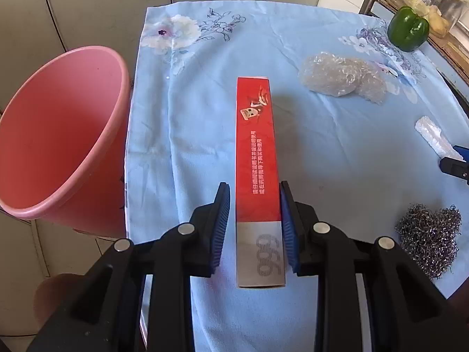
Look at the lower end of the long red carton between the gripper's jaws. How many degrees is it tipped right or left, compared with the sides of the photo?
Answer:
right by 3°
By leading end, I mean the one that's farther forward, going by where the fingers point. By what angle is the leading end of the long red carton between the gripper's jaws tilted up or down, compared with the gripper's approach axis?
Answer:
up by 40°
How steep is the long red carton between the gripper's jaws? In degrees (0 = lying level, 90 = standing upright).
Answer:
3°
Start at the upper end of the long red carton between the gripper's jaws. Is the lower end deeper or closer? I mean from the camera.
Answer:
closer
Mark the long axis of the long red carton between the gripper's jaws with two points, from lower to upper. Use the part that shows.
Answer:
<262, 287> and <252, 76>
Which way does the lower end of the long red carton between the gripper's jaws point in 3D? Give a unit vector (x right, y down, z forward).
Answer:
x=-0.01, y=0.91, z=-0.41
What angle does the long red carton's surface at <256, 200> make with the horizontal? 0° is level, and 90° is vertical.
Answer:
4°
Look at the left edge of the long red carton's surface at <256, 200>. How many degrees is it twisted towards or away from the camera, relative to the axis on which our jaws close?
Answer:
towards by 5°
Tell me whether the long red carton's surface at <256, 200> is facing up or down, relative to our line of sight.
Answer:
up
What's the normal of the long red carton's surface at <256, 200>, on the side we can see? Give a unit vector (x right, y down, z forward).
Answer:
x=0.02, y=-0.41, z=-0.91
